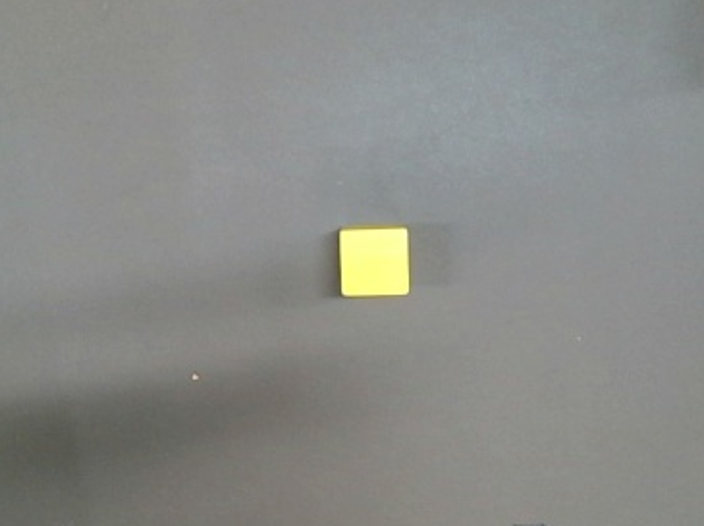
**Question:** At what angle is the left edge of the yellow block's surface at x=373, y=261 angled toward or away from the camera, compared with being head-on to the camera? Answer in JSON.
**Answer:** {"direction": "away", "degrees": 1}

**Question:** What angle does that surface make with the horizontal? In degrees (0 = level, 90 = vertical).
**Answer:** 3 degrees.

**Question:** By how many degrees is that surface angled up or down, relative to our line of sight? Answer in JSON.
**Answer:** {"direction": "down", "degrees": 7}

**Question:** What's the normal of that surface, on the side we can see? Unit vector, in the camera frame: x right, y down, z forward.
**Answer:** (-0.05, 0.13, -0.99)

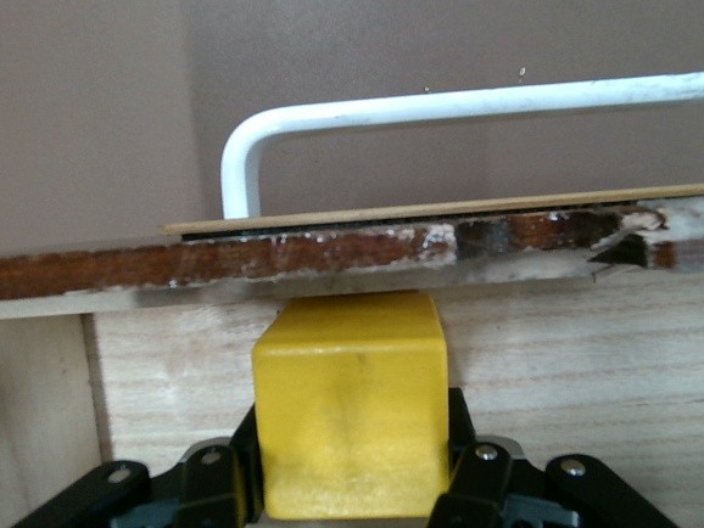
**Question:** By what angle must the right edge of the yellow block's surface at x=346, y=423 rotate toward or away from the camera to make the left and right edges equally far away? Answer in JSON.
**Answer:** {"turn": "away", "degrees": 5}

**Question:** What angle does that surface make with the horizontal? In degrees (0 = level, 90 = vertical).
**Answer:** 5 degrees.

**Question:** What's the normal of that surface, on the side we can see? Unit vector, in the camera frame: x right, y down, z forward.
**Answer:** (-0.08, 0.11, -0.99)

